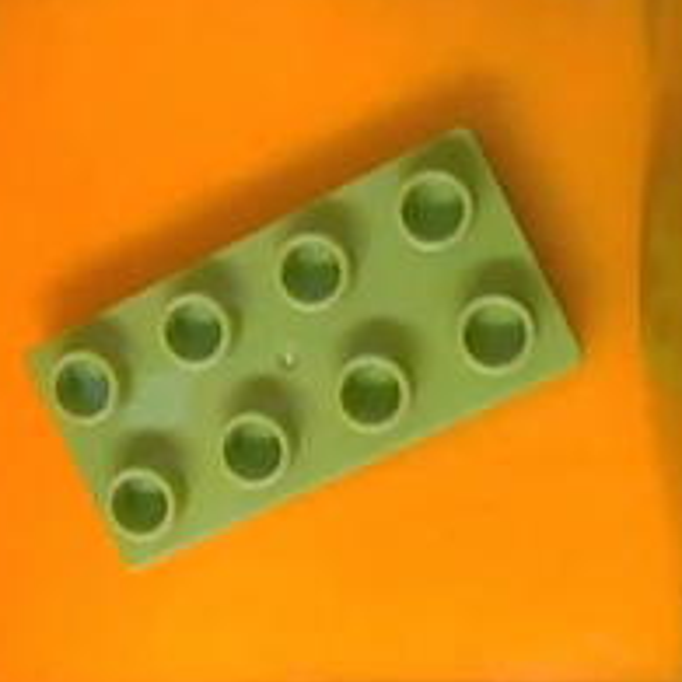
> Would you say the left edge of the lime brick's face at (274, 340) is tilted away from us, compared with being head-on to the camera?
yes
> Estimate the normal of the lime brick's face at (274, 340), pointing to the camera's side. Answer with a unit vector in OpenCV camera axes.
[-0.12, 0.08, -0.99]
